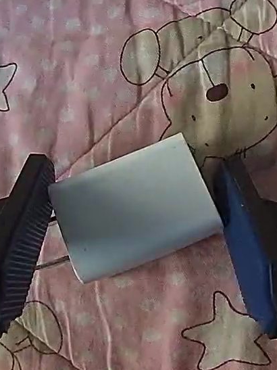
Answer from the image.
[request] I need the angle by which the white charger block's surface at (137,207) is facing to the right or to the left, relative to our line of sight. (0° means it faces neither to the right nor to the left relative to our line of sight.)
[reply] 7 degrees left
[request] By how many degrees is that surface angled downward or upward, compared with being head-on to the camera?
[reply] 2 degrees up
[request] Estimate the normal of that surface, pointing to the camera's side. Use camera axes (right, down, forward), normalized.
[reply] (-0.12, -0.09, -0.99)
